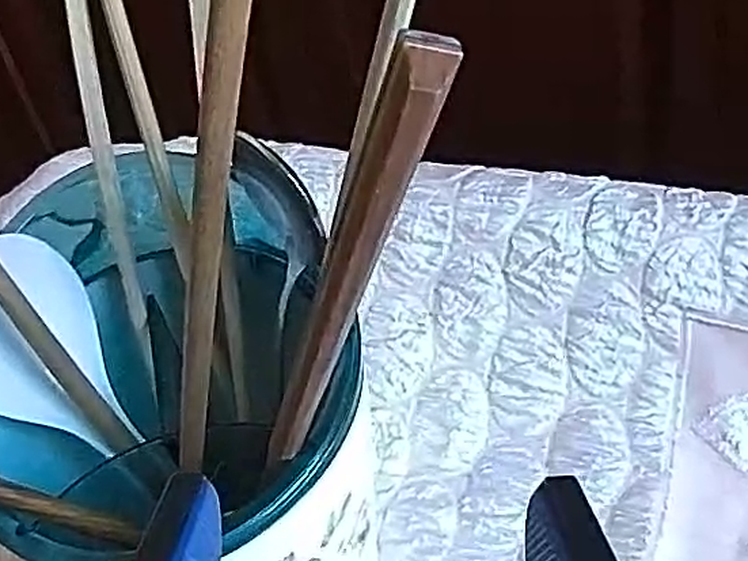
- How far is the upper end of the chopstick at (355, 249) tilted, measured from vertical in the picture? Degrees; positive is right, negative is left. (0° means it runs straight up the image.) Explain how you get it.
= Ends: upper (430, 32); lower (281, 467)
Result: 19
